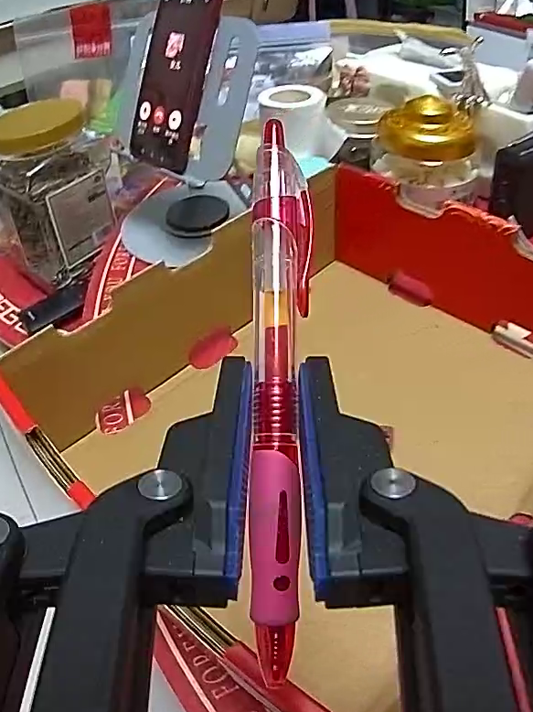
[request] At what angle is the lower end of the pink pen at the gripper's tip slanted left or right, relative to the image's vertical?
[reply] 1° left.
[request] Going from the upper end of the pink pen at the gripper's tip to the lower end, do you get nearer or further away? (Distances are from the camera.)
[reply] Nearer.
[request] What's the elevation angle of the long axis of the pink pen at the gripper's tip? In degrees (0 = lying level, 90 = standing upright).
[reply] 24°.
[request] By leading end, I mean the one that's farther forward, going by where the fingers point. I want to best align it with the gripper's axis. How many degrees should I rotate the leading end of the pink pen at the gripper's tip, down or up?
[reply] Turn it 42° down.
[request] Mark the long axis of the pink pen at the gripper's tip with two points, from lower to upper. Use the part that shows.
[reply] 272,686 and 281,119
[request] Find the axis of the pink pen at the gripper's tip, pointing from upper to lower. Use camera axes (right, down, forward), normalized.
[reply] x=-0.02, y=0.94, z=-0.35
